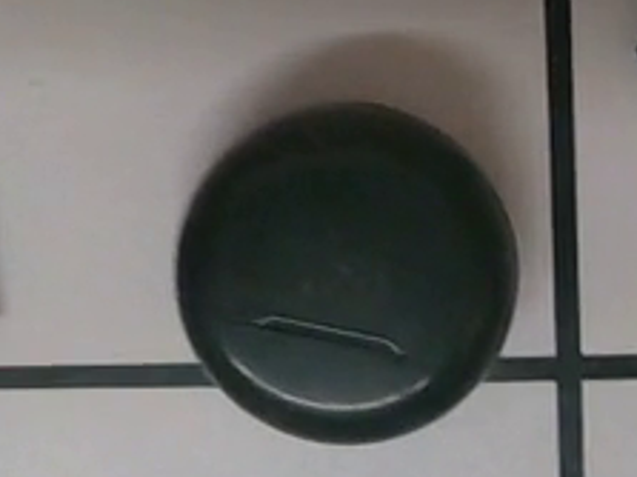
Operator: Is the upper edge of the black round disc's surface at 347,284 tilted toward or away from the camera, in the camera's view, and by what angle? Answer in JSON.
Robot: {"direction": "toward", "degrees": 11}
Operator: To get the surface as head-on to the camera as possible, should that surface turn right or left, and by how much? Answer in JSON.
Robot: {"turn": "right", "degrees": 6}
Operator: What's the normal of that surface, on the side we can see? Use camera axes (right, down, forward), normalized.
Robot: (-0.12, 0.15, -0.98)
